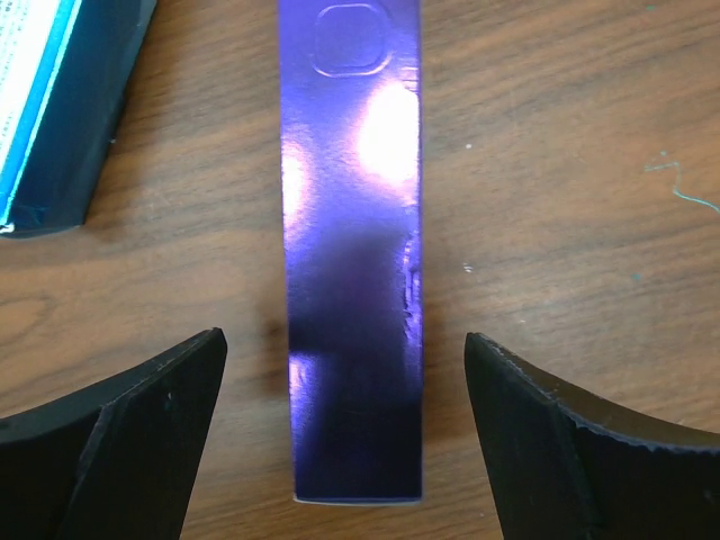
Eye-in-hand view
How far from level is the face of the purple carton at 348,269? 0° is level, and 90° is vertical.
1 deg
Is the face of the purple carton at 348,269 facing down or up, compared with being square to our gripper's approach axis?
up
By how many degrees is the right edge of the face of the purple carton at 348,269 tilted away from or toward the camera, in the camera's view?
5 deg toward
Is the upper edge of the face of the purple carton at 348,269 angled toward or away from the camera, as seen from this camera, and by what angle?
4 deg toward
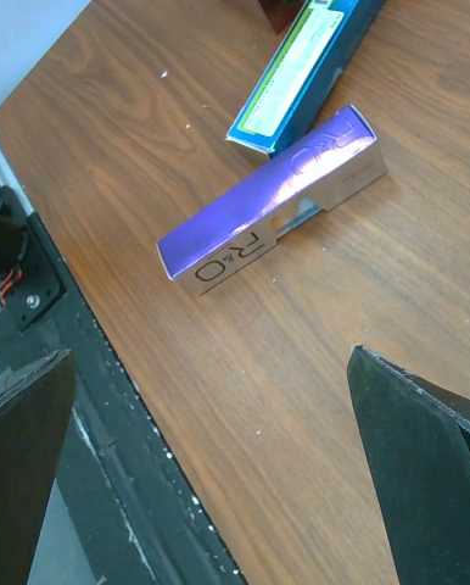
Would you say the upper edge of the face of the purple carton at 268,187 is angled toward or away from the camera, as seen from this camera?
away
